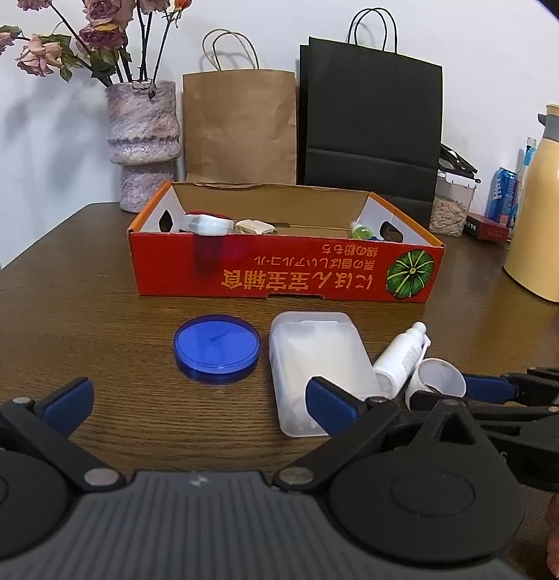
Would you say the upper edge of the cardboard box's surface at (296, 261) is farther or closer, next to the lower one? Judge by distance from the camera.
closer
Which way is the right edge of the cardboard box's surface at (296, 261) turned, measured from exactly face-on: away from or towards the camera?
away
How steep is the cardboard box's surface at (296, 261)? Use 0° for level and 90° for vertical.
87°
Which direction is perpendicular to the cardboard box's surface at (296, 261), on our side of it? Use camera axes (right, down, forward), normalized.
(0.12, 0.55, -0.82)
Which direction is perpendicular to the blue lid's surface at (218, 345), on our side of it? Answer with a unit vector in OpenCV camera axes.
(0.08, -0.84, -0.54)
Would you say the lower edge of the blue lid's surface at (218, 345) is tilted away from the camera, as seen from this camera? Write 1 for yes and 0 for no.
0
